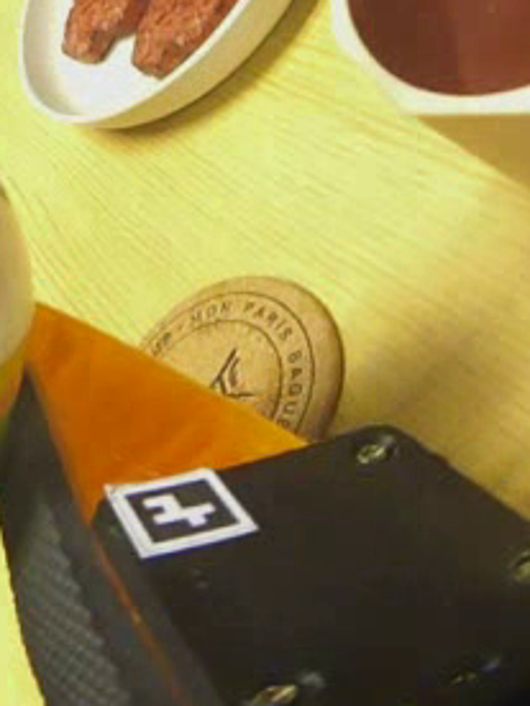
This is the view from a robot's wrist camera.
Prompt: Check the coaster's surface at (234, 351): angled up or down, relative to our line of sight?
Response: up

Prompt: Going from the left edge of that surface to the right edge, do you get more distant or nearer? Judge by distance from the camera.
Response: nearer

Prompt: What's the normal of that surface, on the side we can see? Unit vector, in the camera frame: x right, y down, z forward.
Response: x=-0.59, y=-0.28, z=-0.76

